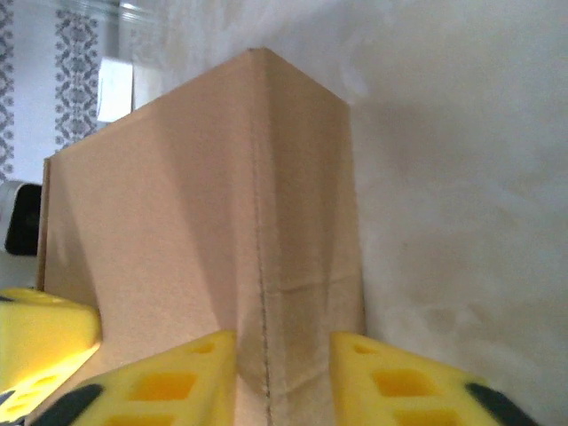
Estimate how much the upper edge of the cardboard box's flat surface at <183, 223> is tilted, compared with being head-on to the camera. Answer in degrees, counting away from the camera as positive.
2
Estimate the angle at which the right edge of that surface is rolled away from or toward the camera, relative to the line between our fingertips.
38 degrees toward.
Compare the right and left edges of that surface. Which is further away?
Left.
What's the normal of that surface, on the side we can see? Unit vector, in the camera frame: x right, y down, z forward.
x=-0.61, y=-0.05, z=-0.79
